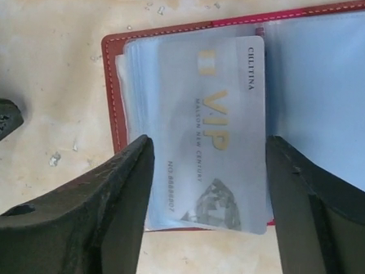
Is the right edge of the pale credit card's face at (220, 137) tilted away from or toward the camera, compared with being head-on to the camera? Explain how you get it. Normal (right, down, forward): [-0.47, 0.17, -0.87]
Result: toward
